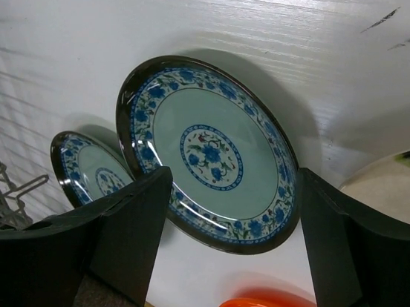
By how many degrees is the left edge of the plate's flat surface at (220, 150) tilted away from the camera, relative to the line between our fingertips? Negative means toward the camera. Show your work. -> Normal (right, down, forward): x=-0.60, y=0.48, z=-0.64
Line between the fingertips: x=0.99, y=0.01, z=-0.14
Result: 30
